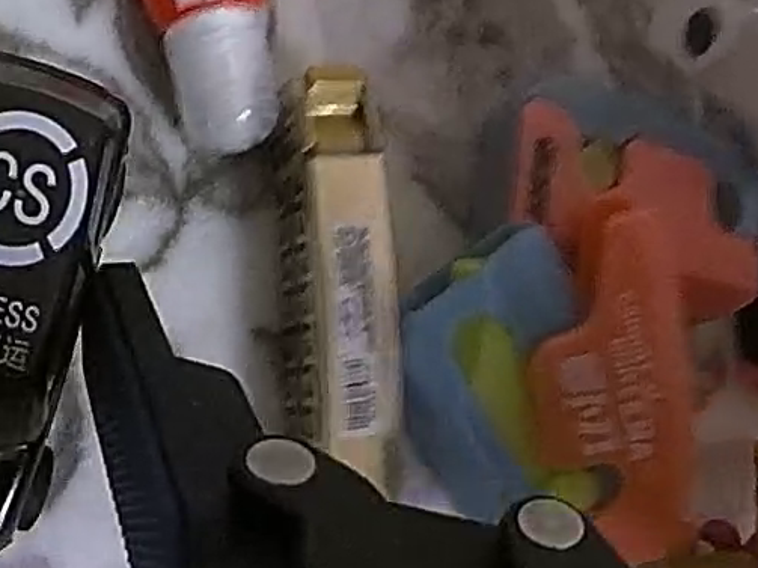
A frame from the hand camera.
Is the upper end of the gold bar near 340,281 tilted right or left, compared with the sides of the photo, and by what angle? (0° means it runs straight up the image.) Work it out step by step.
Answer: Ends: upper 327,66; lower 339,495
Result: 2 degrees left.
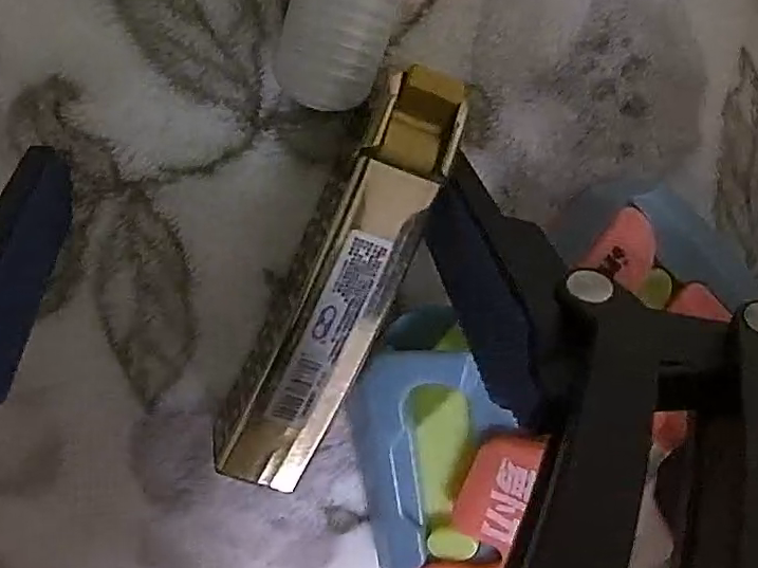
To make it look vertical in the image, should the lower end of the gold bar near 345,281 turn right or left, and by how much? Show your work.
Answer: Ends: lower 237,480; upper 436,71
Result: Turn it 26 degrees right.
